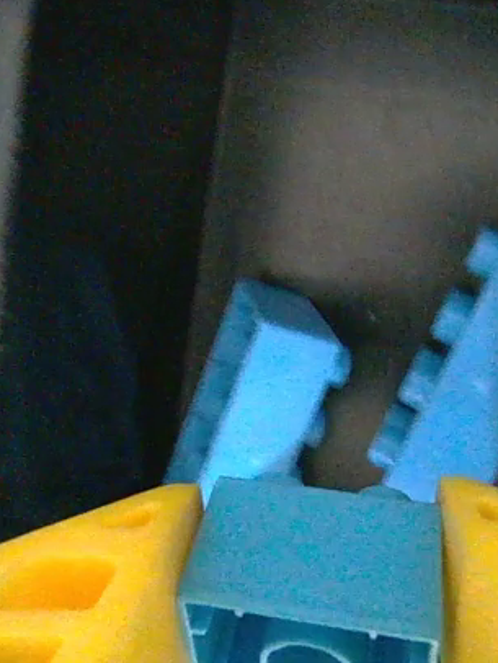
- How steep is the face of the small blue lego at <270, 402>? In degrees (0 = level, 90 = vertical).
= 25 degrees
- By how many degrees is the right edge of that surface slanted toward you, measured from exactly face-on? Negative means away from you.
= -5
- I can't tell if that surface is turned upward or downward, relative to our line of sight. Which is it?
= Down
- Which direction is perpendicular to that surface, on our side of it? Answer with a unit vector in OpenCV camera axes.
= x=0.04, y=0.34, z=-0.94
